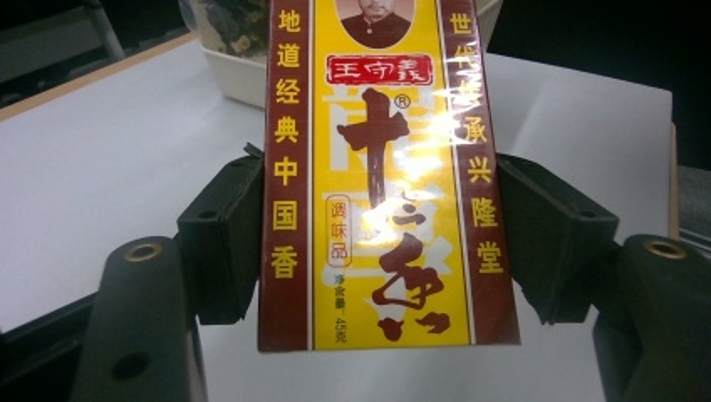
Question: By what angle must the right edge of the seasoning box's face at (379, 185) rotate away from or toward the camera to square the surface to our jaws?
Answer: turn it toward the camera by 3°

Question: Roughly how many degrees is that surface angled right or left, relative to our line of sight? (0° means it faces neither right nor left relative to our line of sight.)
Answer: right by 6°

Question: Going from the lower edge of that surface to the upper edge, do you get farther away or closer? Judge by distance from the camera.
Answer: farther away

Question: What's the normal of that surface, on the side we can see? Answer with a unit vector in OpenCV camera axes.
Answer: (0.04, -0.24, -0.97)

